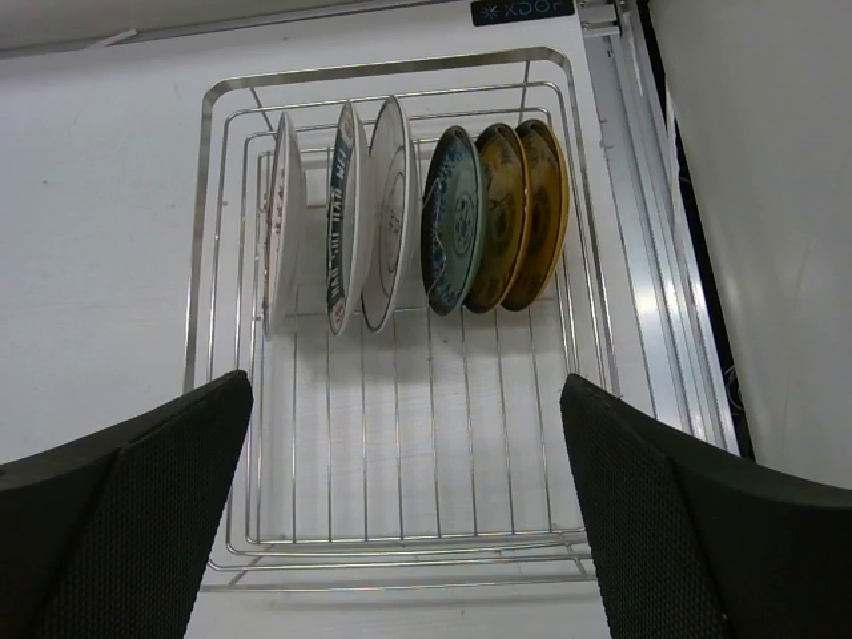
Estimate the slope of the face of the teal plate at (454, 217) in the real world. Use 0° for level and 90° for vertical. 59 degrees
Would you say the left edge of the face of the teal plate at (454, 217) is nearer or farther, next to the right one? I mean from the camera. farther
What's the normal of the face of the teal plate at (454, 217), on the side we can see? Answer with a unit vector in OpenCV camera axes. x=-0.89, y=-0.04, z=-0.46
